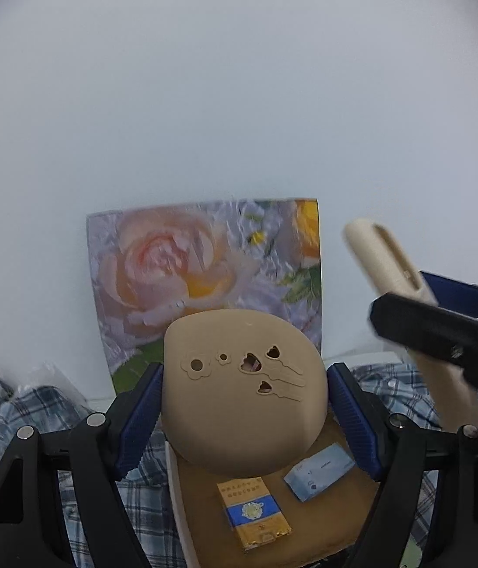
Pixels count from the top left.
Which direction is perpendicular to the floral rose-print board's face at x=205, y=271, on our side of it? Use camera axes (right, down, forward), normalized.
(0.19, 0.12, -0.97)

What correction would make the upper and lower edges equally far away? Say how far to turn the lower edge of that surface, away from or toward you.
turn it toward me by 4°

